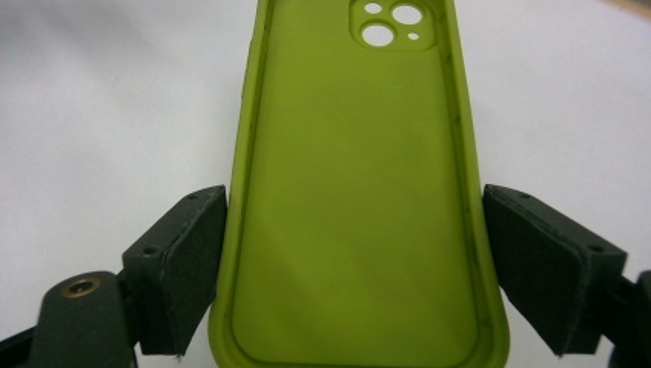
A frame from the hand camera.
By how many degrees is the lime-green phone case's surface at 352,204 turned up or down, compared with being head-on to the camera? 19° up
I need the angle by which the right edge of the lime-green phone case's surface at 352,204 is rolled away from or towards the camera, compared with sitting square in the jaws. 0°
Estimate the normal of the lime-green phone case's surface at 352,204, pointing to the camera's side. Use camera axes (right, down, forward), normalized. x=0.00, y=-0.39, z=-0.92
